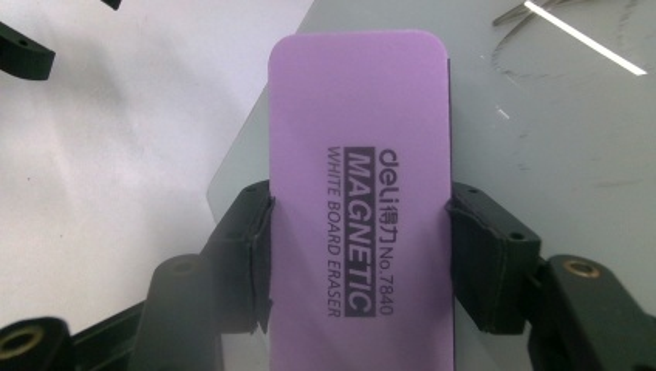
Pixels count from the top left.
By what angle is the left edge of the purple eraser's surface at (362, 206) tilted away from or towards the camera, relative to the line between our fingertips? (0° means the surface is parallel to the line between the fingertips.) Away by 7°.
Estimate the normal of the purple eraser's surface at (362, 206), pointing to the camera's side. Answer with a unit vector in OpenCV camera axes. (-0.11, -0.02, -0.99)
